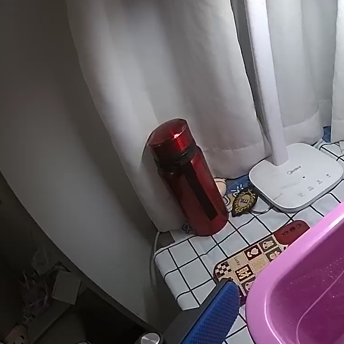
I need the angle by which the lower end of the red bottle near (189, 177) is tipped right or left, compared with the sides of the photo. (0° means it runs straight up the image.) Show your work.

Ends: lower (216, 232); upper (166, 121)
Result: right by 24 degrees

